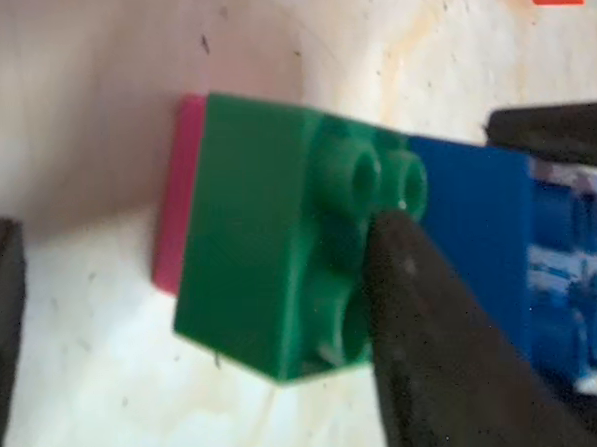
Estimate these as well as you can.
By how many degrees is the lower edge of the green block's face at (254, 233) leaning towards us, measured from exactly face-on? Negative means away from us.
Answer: 5
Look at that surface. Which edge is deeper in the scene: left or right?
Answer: the left edge
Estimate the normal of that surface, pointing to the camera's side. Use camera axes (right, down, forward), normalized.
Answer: (-0.52, -0.08, -0.85)
